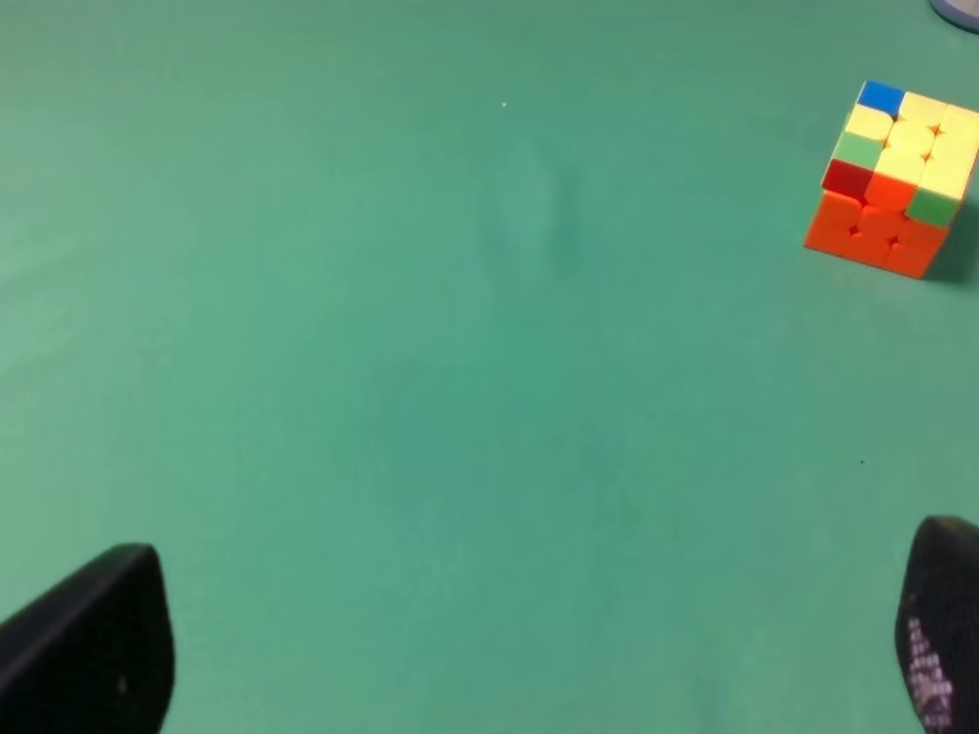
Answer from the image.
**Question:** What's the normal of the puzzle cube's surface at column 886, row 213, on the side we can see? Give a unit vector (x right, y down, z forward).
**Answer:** x=-0.39, y=0.80, z=-0.45

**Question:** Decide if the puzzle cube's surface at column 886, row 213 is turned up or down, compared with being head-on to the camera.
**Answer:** Down.

